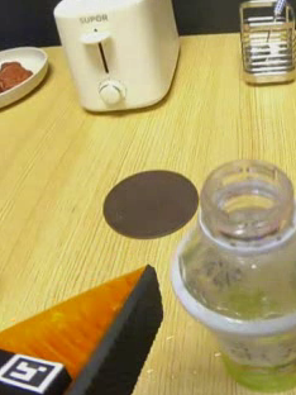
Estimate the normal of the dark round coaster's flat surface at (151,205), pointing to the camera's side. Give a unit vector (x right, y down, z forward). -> x=-0.18, y=-0.69, z=-0.70
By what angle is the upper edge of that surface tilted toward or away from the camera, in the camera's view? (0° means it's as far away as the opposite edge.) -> 44 degrees away from the camera
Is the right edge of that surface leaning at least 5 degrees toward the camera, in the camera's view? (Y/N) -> Y
